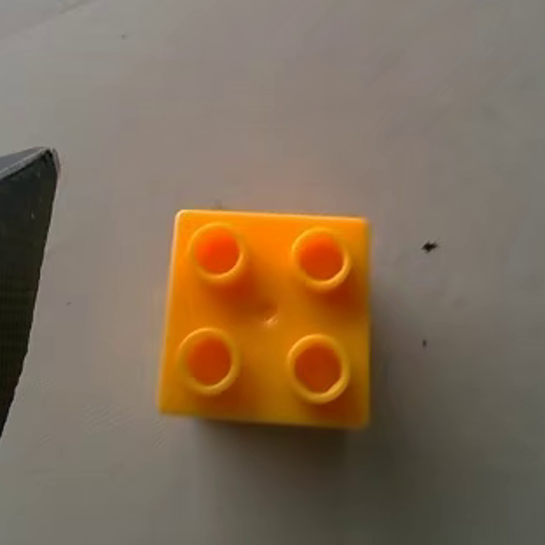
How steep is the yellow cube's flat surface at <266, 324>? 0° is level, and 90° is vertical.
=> 4 deg
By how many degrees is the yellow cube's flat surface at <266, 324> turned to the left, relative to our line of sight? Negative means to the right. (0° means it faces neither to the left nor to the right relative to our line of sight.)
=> 4
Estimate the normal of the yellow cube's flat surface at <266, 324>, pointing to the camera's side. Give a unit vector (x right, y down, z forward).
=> [-0.07, -0.17, -0.98]
